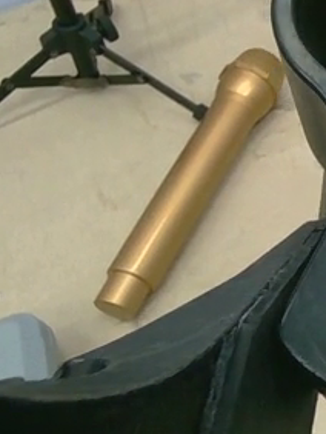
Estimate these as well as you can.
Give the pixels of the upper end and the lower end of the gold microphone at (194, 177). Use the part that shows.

(270, 52) and (110, 315)

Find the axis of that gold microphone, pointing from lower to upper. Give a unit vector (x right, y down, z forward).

(0.44, -0.80, 0.41)

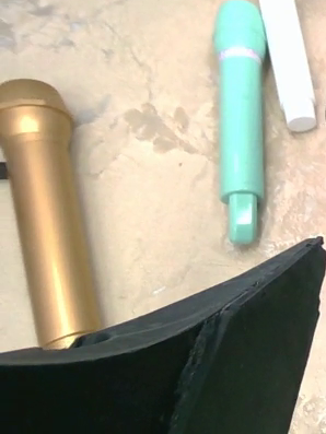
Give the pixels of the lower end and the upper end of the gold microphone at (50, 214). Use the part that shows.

(71, 346) and (29, 79)

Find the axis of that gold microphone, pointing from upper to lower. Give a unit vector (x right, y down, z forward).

(0.20, 0.87, -0.44)

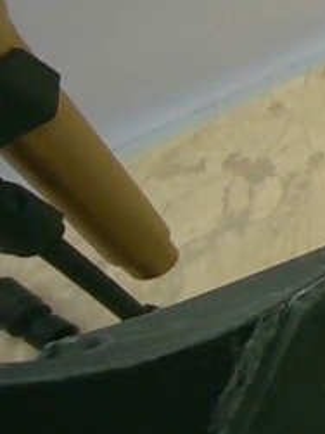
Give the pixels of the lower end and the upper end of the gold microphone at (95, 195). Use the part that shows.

(163, 273) and (20, 109)

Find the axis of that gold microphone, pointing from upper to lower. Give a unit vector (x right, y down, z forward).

(0.37, 0.58, 0.72)

